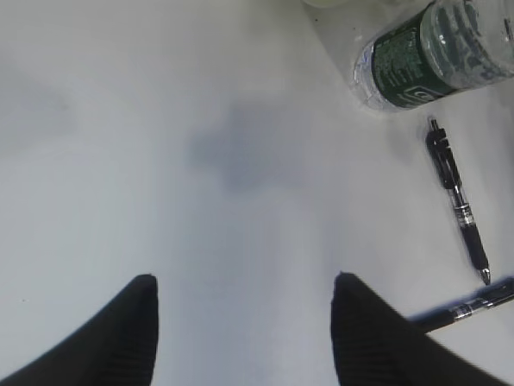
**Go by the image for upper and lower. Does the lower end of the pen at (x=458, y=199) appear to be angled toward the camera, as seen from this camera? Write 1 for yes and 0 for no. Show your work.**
Ends: lower (x=488, y=284); upper (x=429, y=120)
Axis, upper to lower (right, down, forward): x=0.38, y=0.92, z=0.12
Result: 0

